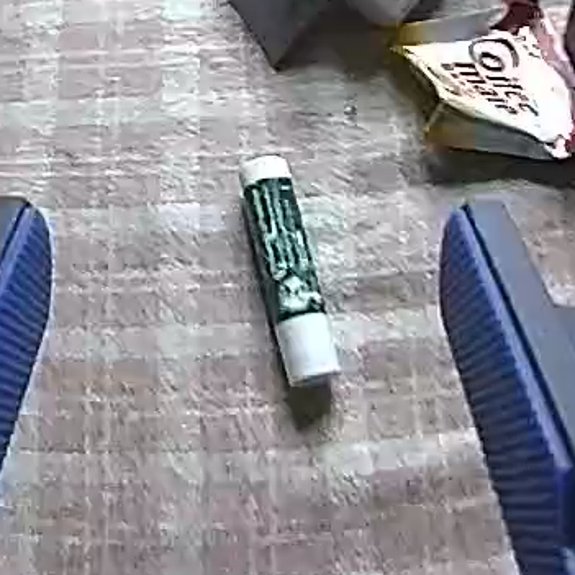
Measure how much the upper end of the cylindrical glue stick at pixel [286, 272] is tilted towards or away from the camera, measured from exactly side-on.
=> Away from the camera by 17 degrees
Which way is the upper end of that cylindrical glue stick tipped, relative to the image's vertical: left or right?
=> Left
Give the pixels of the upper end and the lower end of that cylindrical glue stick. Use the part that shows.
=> [258, 157] and [315, 386]
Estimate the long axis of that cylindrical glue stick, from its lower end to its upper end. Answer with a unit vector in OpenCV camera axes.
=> [-0.23, -0.93, 0.27]
